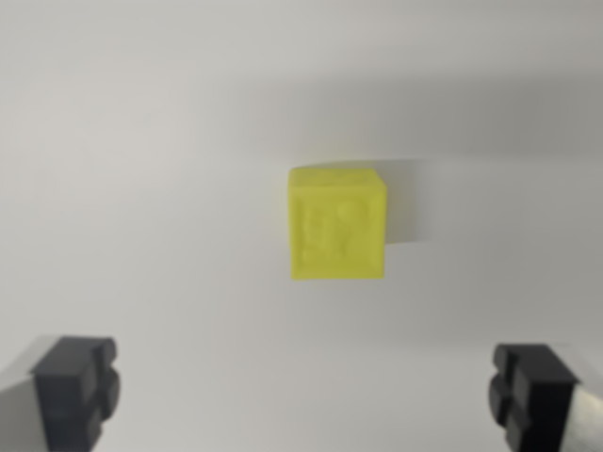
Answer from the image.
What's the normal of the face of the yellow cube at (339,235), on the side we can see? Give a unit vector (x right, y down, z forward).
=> x=-0.04, y=0.23, z=-0.97
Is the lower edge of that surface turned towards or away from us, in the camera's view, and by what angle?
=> away from us by 15°
